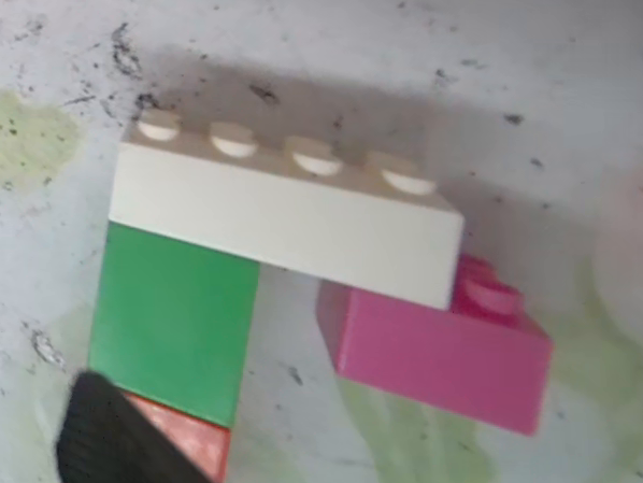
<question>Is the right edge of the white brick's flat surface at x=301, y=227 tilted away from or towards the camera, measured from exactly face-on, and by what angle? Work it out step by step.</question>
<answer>Normal (right, down, forward): x=0.09, y=0.29, z=-0.95
Result: away from the camera by 4°</answer>
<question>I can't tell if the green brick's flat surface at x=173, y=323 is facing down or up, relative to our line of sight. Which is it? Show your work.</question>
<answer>Normal (right, down, forward): x=0.07, y=0.28, z=-0.96
Result: down</answer>
